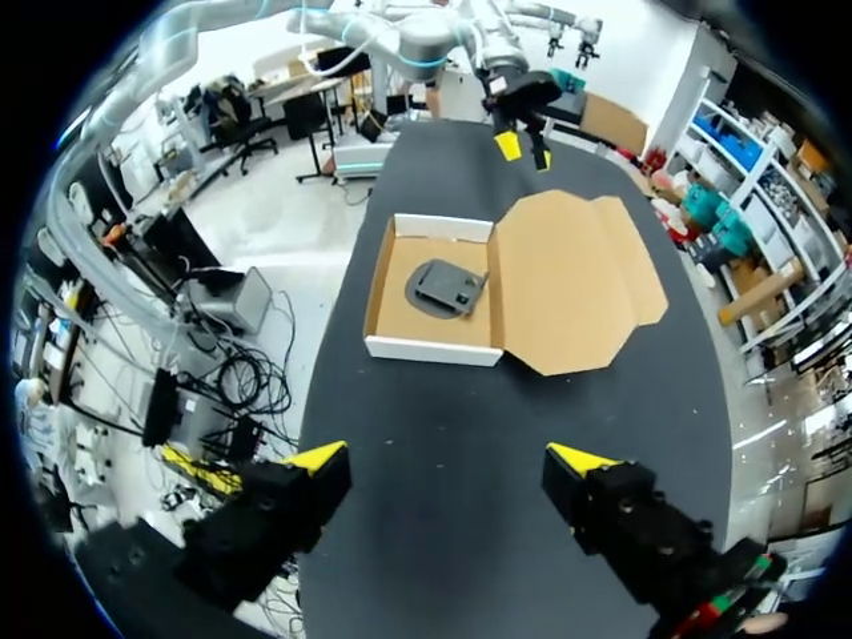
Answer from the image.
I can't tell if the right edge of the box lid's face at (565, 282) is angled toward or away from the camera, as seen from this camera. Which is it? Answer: Toward
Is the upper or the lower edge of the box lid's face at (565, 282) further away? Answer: Upper
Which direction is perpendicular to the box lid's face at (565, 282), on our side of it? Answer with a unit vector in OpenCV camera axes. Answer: [-0.53, -0.45, -0.72]
